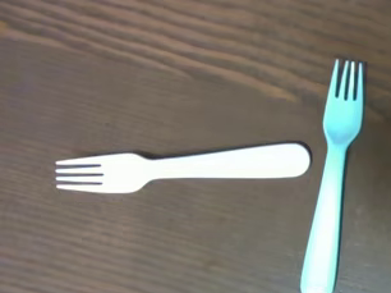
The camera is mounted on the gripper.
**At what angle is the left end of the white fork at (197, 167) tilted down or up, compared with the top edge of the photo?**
down by 4°

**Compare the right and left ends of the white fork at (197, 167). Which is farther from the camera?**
left

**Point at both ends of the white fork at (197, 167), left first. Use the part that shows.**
(54, 178) and (309, 158)

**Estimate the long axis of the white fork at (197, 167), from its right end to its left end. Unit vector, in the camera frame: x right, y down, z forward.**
x=-0.90, y=0.12, z=0.42

